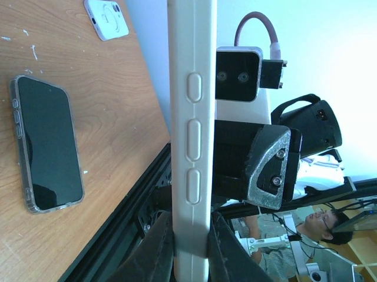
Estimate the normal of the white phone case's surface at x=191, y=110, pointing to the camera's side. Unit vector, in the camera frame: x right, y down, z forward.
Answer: (-0.05, 0.29, -0.96)
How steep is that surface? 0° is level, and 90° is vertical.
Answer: 84°.
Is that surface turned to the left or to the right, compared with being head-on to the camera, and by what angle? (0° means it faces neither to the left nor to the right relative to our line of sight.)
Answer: 2° left.
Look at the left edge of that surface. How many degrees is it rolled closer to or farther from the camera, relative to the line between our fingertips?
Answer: 2° farther.
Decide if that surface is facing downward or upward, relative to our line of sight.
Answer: Down.
